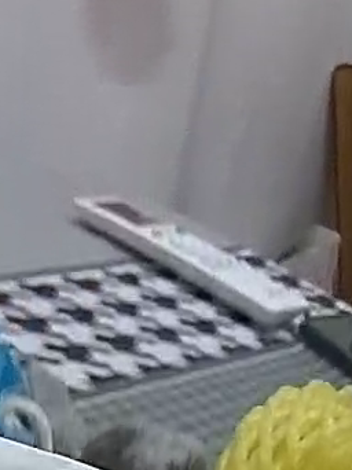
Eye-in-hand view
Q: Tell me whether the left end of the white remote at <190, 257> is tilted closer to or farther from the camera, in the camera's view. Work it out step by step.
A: Ends: left <77, 197>; right <300, 321>
Axis, right to left (right, down, forward): (-0.73, -0.37, 0.58)
Result: Farther.
